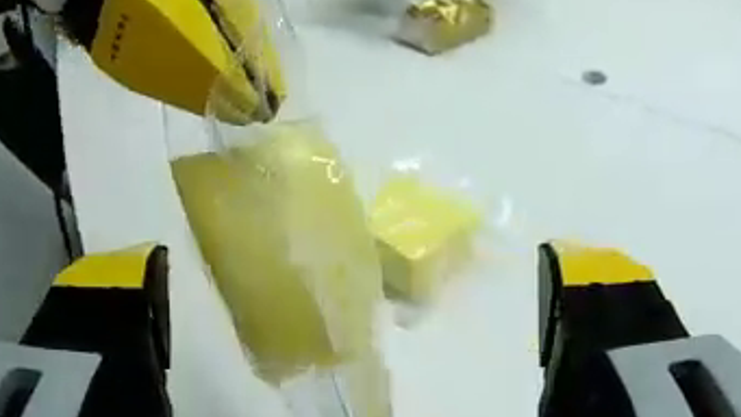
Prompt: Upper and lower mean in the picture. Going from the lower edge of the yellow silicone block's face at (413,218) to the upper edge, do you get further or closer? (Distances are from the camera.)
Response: Further.

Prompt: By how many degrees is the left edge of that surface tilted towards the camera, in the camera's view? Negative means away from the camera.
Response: -6

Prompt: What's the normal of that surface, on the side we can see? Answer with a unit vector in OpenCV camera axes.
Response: [-0.12, -0.74, -0.66]

